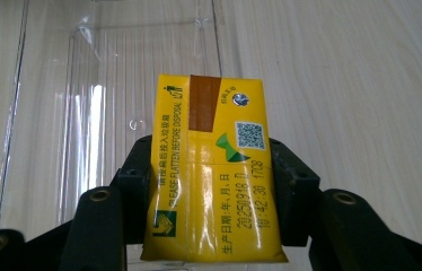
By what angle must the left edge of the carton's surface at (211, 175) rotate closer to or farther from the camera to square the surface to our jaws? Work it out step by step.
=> Normal (right, down, forward): x=0.09, y=-0.38, z=-0.92
Line between the fingertips: x=0.99, y=0.01, z=0.12
Result: Turn it closer to the camera by 2 degrees
